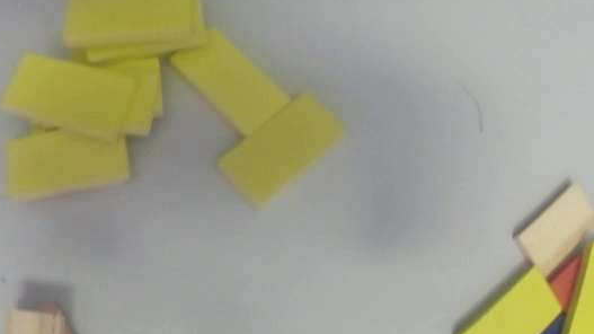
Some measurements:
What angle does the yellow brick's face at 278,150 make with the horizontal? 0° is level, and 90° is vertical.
1°

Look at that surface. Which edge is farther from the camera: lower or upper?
the upper edge

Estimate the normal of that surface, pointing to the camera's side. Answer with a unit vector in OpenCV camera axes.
(0.14, -0.31, -0.94)

